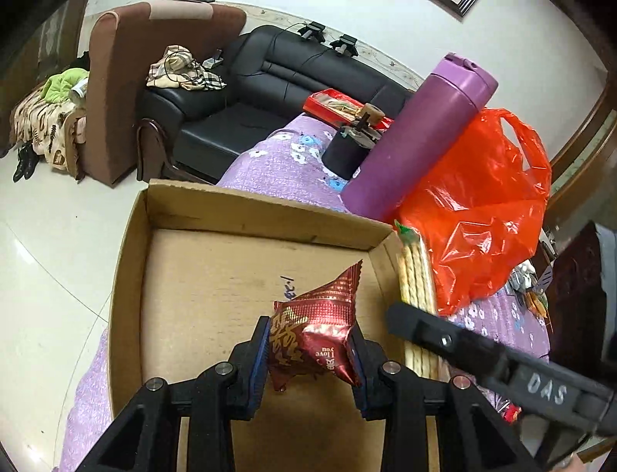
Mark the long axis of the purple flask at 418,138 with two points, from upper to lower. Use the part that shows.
477,64 and 355,215
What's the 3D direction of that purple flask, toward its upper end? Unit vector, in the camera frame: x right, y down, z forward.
(0.48, -0.67, -0.57)
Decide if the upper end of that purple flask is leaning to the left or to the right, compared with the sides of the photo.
to the right
